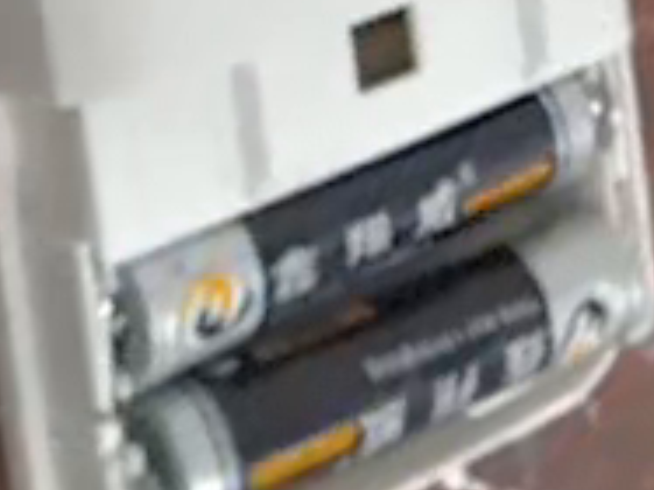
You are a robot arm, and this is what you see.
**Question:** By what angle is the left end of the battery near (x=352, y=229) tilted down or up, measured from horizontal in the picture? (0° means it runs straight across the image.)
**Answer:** down by 24°

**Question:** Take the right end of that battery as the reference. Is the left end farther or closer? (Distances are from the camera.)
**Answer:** closer

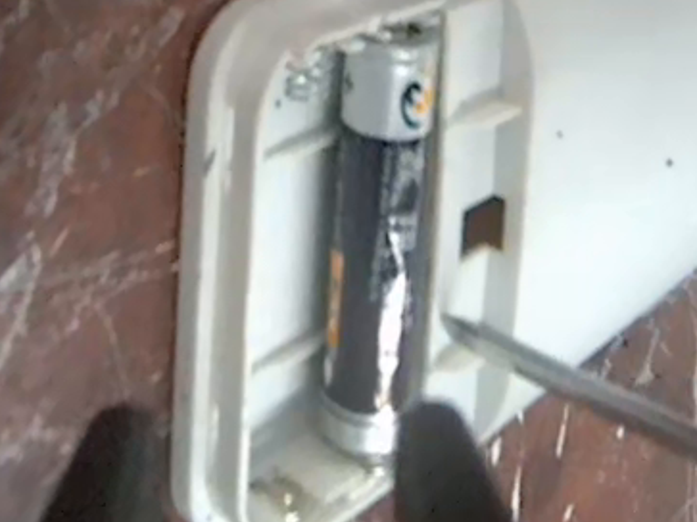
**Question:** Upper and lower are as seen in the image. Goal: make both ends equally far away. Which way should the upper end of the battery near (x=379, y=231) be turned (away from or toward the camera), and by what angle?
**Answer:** turn it away from the camera by 27°

